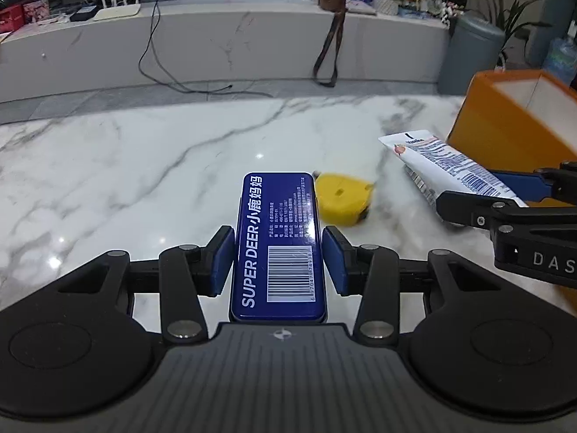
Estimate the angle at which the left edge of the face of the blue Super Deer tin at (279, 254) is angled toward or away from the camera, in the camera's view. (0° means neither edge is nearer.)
2 degrees away
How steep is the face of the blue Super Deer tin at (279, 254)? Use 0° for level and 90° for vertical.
6 degrees
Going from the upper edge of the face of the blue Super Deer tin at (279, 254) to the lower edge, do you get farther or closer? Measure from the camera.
closer
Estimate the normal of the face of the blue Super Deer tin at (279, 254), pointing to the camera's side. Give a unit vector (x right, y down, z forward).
(-0.01, -0.63, -0.77)
